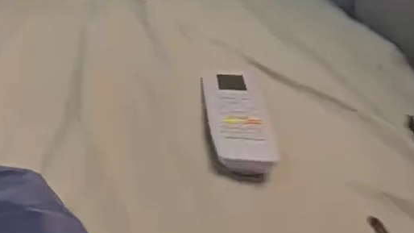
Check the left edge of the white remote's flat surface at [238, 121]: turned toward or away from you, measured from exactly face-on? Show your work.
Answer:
Normal (right, down, forward): [0.10, -0.86, -0.51]
Result: Toward
